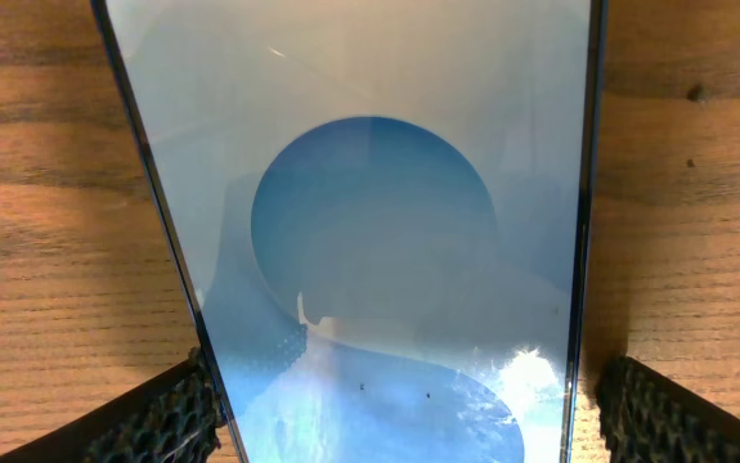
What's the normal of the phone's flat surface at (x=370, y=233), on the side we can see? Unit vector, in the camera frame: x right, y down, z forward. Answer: [-0.10, 0.35, -0.93]
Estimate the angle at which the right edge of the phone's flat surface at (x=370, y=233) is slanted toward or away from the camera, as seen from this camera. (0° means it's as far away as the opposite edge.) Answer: toward the camera by 6 deg
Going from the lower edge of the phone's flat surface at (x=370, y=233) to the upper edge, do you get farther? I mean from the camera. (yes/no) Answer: no
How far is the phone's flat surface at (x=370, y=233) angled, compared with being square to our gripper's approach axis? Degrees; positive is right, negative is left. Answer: 0
